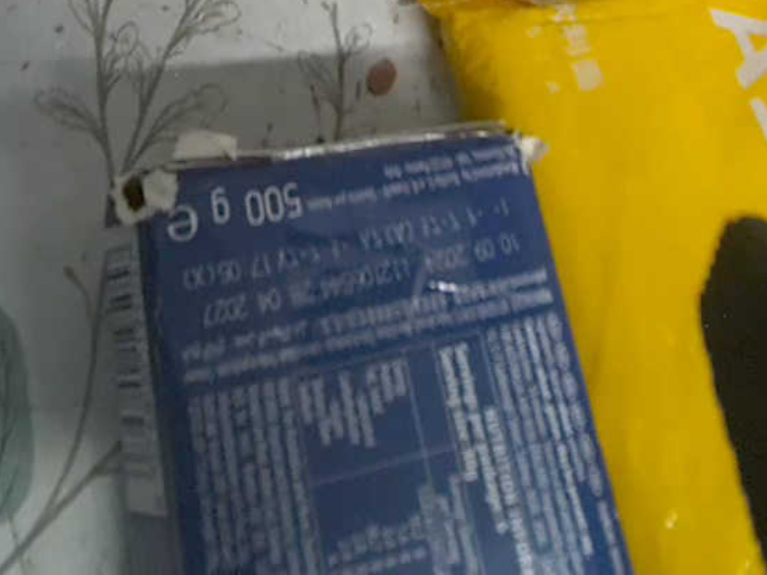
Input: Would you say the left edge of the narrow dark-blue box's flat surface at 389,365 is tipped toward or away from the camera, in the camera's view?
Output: Toward the camera.
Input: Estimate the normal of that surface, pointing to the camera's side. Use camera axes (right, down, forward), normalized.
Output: (0.27, -0.03, -0.96)
